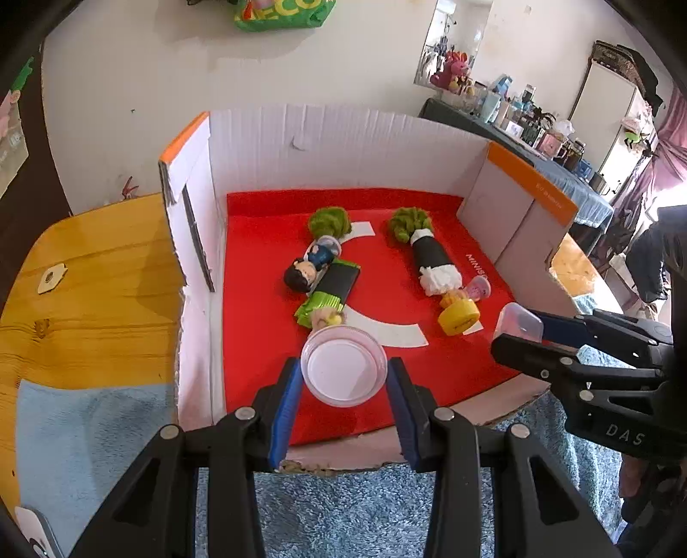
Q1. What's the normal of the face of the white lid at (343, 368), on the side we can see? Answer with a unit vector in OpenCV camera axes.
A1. (0.08, -0.61, -0.79)

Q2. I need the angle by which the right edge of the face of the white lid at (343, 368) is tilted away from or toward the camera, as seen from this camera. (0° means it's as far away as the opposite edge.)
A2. Away from the camera by 5°.

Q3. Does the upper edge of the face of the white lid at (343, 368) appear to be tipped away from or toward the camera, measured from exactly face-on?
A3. Away from the camera.

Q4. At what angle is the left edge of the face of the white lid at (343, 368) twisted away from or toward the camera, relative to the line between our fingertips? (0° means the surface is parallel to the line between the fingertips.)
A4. Toward the camera by 4°.

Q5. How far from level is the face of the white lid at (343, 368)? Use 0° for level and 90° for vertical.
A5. 5°.

